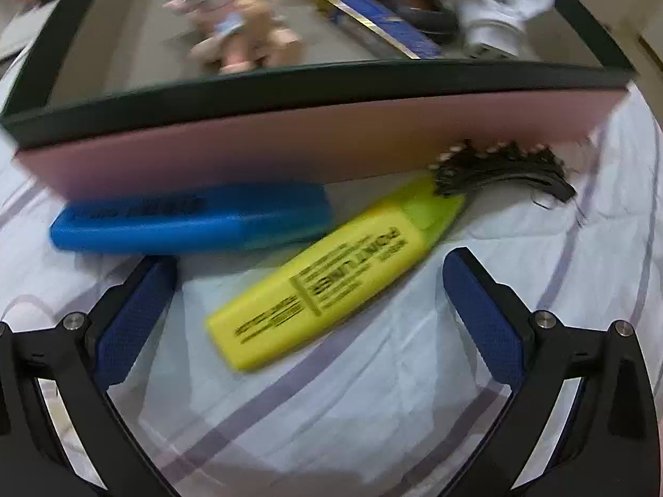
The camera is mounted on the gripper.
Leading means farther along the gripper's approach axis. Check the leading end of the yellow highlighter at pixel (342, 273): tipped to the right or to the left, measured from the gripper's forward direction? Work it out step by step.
Ends: right (455, 184); left (220, 349)
Axis, left to right (right, down, forward): x=0.80, y=-0.55, z=0.23
Fingers: x=-0.08, y=-0.52, z=0.85
Result: To the right
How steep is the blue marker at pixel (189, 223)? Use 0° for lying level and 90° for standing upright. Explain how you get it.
Ends: left (49, 230); right (330, 208)
Axis, right to left (right, down, forward): x=-0.97, y=0.14, z=-0.19
Up: x=0.14, y=-0.24, z=-0.96
Result: 1°
